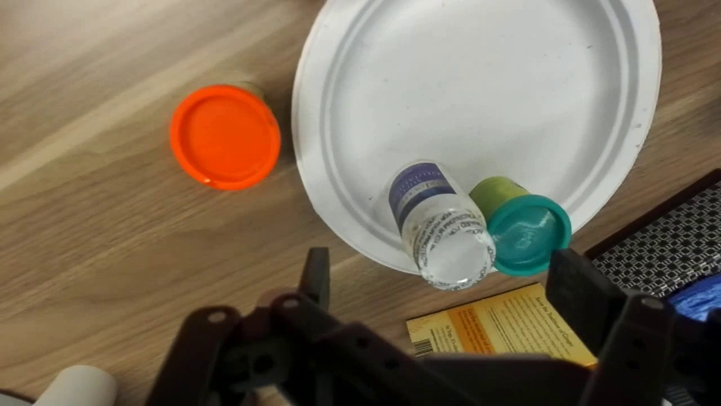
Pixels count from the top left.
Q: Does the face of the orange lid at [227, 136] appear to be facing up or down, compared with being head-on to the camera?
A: down
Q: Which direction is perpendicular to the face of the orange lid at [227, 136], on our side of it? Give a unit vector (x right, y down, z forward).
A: [0.07, 0.43, -0.90]
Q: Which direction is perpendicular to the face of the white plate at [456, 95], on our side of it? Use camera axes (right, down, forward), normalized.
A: [0.09, 0.46, -0.88]
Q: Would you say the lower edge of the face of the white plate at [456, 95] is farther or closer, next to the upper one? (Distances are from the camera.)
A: farther
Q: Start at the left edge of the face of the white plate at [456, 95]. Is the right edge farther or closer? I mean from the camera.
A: farther
